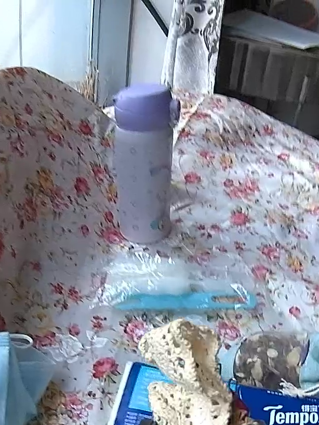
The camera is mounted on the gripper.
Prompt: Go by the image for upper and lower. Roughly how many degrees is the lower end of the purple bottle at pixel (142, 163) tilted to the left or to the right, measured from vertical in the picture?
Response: Left by 1°

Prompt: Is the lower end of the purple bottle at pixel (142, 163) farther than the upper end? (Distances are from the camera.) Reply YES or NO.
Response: YES

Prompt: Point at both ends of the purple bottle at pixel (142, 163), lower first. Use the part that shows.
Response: (142, 243) and (144, 83)

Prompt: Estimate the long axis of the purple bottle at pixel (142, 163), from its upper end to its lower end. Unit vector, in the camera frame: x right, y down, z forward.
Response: (-0.02, 0.84, 0.55)

